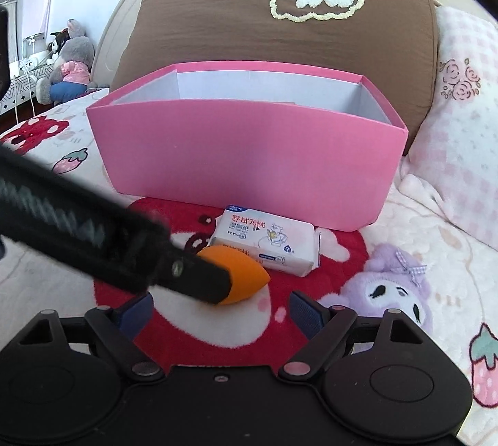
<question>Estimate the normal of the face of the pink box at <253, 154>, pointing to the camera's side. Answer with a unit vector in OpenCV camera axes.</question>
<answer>(-0.25, 0.69, -0.68)</answer>
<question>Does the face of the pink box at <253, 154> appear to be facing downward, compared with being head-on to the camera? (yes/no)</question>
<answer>Yes</answer>
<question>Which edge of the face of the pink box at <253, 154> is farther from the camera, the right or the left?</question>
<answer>The left edge</answer>
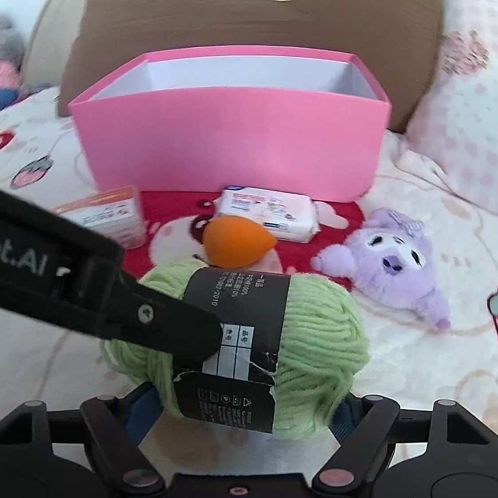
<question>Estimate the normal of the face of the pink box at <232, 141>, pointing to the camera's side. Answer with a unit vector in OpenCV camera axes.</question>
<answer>(-0.14, 0.72, -0.68)</answer>
